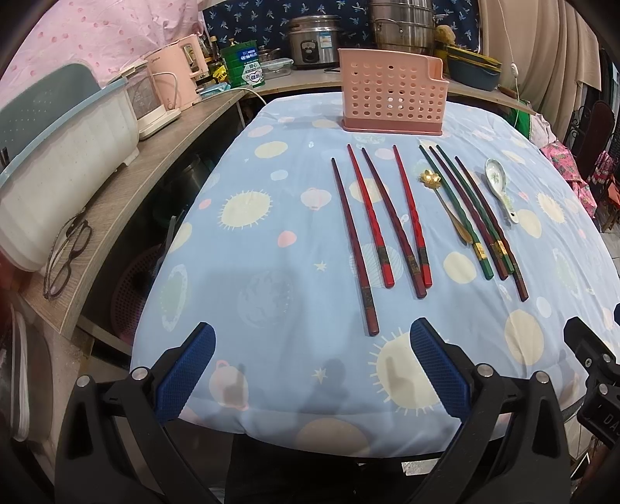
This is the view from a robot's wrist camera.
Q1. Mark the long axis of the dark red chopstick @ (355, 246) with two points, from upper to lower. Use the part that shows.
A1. (332, 158) and (374, 335)

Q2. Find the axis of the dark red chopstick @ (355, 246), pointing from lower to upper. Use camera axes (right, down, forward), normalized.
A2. [-0.07, -0.79, 0.61]

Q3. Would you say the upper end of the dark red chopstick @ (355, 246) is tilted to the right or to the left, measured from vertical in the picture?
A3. left

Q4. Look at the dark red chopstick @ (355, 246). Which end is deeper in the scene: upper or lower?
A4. upper

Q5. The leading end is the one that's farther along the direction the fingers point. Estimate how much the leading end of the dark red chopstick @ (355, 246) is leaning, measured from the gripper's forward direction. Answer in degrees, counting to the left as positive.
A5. 5

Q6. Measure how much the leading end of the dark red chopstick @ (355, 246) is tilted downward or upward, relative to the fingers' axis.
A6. 37° up

